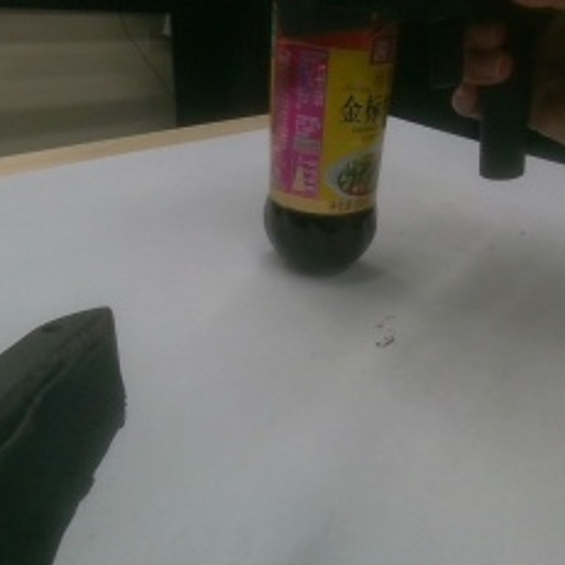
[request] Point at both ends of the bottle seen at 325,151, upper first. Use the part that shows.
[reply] 332,14 and 320,273
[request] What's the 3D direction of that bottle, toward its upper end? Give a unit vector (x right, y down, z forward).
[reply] (0.01, -0.87, -0.49)
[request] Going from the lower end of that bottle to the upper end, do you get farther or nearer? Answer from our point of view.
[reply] nearer
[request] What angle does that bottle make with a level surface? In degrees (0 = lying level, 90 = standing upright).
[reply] 86 degrees
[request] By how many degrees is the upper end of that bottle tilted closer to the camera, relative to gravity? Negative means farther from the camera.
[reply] -1
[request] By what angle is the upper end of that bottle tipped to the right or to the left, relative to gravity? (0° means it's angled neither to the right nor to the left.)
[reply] 4 degrees left
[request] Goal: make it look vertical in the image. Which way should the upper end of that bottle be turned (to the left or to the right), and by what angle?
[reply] turn it 3 degrees left
